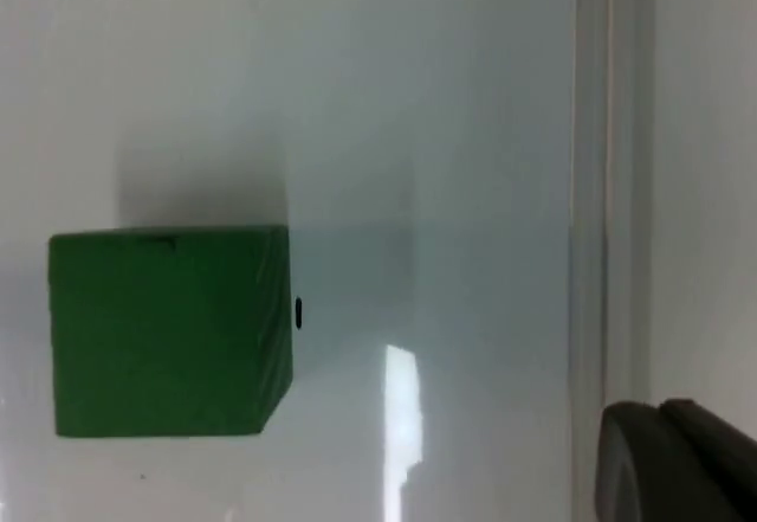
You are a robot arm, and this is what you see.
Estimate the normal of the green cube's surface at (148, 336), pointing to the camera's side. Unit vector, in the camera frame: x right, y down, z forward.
[-0.10, 0.07, -0.99]
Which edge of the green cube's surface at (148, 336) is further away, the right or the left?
Left.
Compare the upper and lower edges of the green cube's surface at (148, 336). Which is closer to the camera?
Upper.
